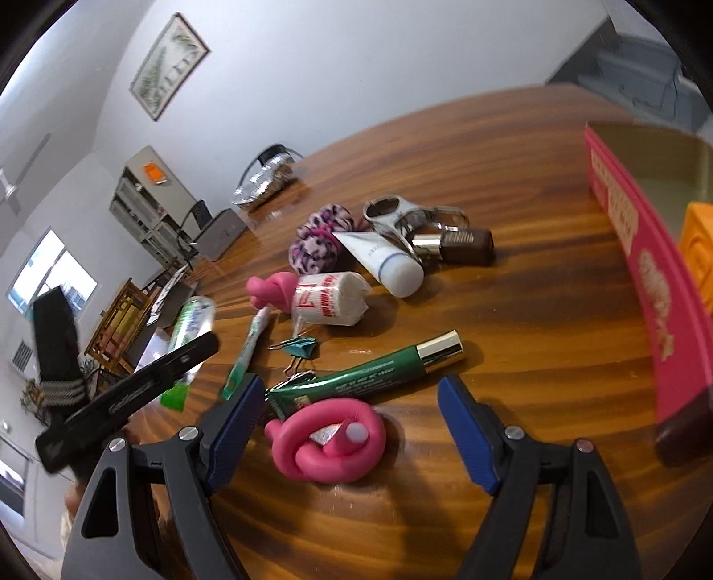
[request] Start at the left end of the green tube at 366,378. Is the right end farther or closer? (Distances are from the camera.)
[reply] closer
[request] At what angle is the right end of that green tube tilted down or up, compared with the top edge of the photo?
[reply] up by 16°
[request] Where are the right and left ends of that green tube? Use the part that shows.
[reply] 462,346 and 267,402
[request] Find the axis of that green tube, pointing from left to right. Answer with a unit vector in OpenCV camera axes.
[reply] x=0.91, y=-0.35, z=-0.22
